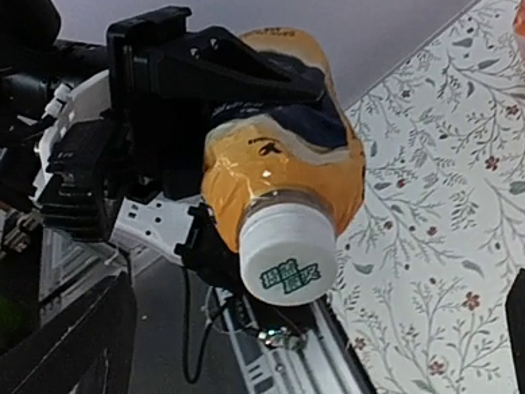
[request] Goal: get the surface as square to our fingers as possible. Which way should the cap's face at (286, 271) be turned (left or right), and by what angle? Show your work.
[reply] Normal (right, down, forward): (0.03, 0.53, -0.85)
Fingers: (0.09, -0.66, 0.75)
Result: Turn it left by 8°.
